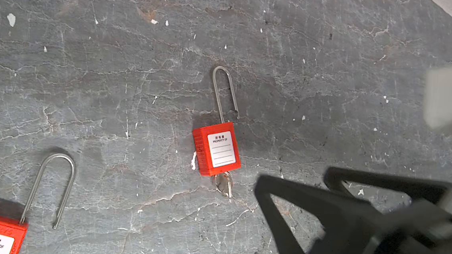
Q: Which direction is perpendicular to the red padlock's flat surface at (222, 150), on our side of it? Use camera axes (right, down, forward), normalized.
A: x=0.55, y=-0.15, z=-0.82
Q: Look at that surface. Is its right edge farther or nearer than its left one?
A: farther
